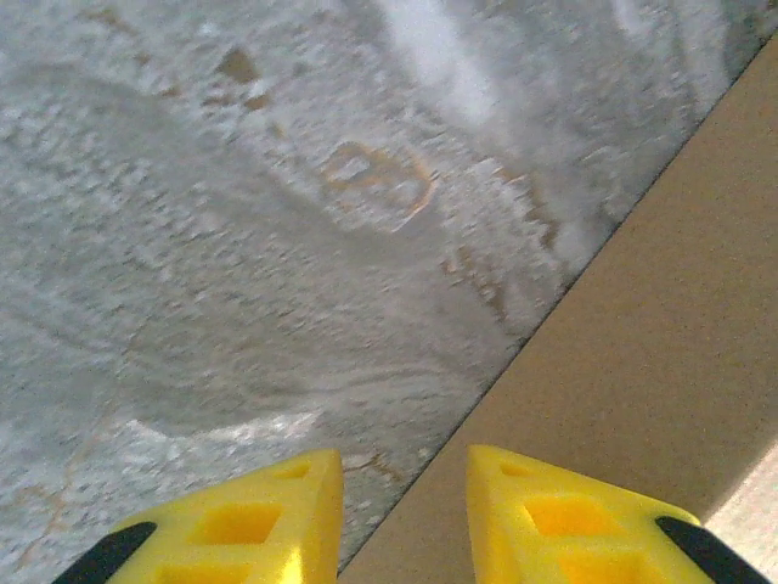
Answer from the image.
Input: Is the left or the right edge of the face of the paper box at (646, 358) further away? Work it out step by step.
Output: Normal (right, down, forward): x=-0.69, y=-0.44, z=-0.57
Result: The left edge
